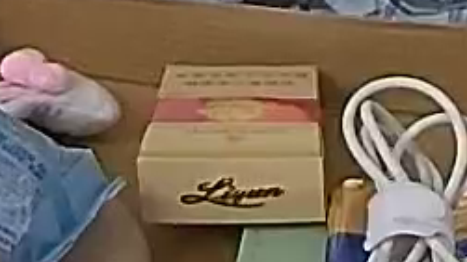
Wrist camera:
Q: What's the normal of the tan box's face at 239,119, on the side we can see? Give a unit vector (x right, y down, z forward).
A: [-0.05, -0.92, -0.39]
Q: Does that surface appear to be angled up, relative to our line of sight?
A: Yes
